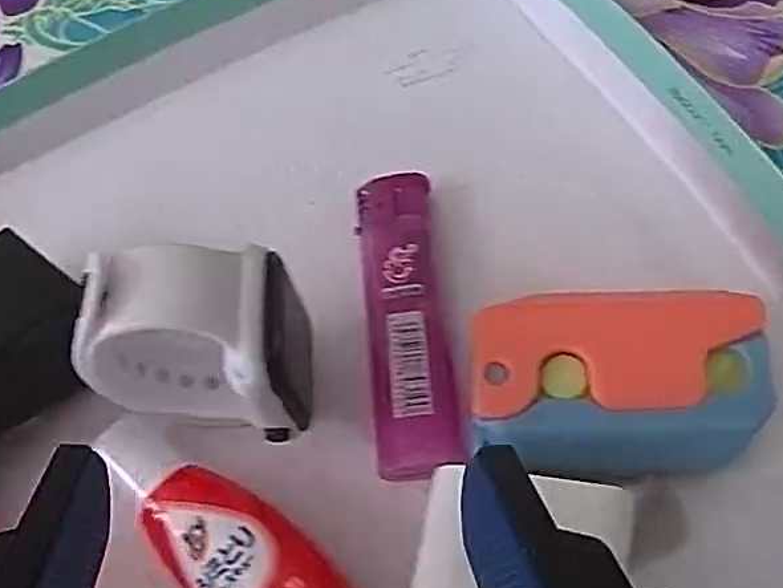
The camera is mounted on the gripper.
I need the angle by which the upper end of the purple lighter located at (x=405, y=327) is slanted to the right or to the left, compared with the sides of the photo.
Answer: 6 degrees to the left.
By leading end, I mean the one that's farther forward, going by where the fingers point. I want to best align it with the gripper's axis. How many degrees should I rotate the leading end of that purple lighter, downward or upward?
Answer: Turn it 43 degrees downward.
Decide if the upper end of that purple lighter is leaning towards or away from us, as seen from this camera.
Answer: Away from us.
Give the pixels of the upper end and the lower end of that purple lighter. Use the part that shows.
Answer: (x=388, y=174) and (x=420, y=481)
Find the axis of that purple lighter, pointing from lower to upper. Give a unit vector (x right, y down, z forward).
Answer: x=-0.09, y=-0.87, z=0.48
